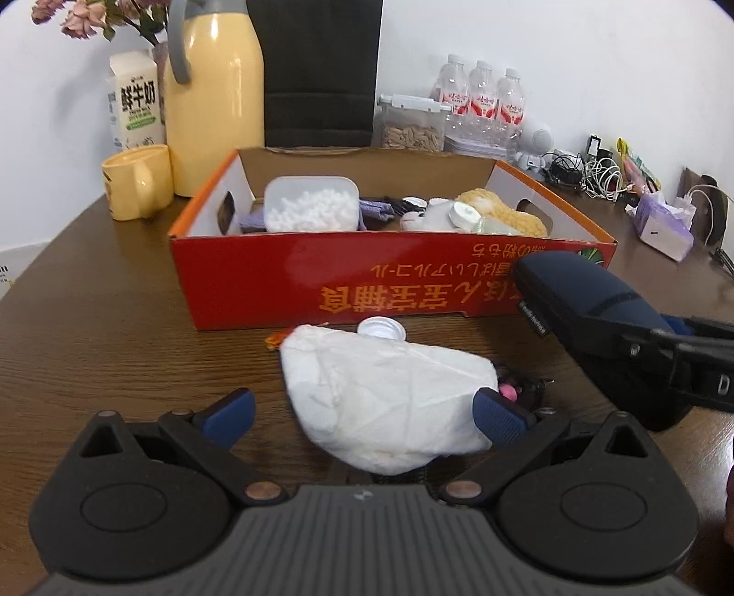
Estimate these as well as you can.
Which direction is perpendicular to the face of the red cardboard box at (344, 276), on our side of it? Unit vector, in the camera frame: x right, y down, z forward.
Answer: (0.16, 0.65, -0.74)
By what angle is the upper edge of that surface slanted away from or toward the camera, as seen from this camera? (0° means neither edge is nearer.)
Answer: Toward by 37°
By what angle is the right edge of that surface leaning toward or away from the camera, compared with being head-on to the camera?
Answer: Away by 8°
